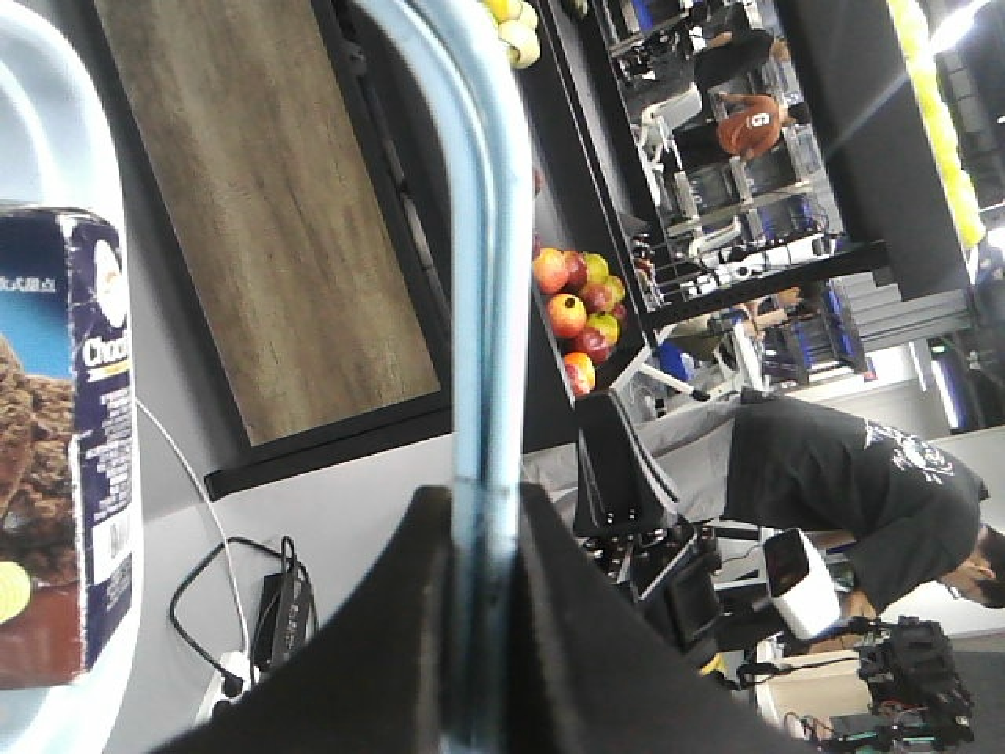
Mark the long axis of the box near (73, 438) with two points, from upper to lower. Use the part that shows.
(68, 209) and (79, 679)

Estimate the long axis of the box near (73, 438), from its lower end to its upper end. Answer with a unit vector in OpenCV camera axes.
x=0.03, y=-0.99, z=-0.13

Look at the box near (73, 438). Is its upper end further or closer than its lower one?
Closer

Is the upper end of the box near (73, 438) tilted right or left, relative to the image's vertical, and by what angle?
1° left

